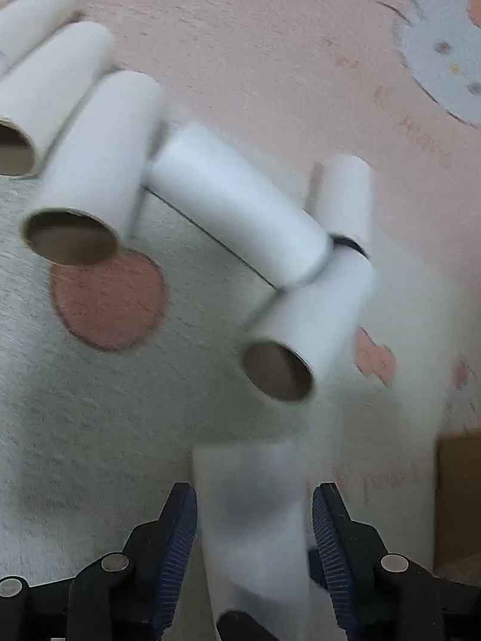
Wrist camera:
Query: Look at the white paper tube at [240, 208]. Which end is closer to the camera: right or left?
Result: Left.
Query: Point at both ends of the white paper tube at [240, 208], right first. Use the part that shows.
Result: [313, 275] and [163, 146]
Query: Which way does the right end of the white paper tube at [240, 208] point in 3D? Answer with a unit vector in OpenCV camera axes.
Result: [0.73, 0.57, 0.38]
